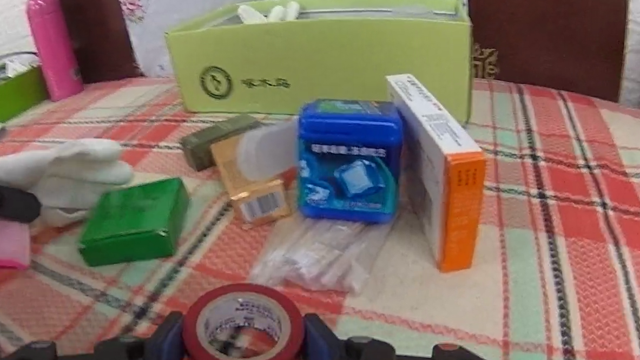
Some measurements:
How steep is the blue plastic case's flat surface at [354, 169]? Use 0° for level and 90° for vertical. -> 78°.
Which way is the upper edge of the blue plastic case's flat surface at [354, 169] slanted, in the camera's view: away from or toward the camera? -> Toward.
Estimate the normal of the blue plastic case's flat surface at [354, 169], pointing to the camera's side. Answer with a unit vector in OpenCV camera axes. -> x=-0.13, y=0.35, z=-0.93
